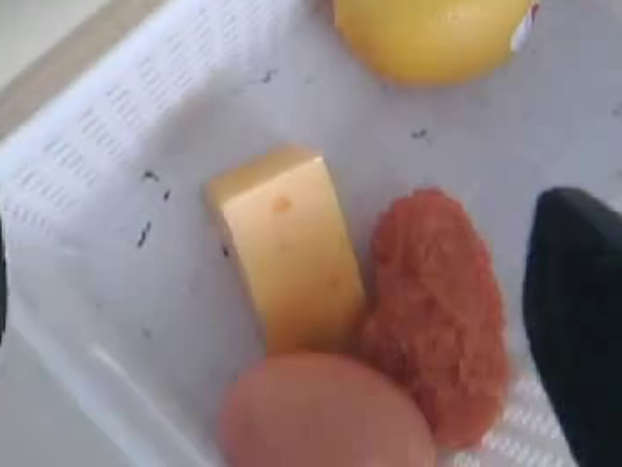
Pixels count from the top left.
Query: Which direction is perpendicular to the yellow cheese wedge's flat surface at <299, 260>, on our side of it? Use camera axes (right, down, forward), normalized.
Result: x=0.30, y=0.40, z=-0.87
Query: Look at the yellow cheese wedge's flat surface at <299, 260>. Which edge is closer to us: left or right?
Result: left
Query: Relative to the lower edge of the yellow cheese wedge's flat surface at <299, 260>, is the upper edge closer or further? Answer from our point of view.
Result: closer
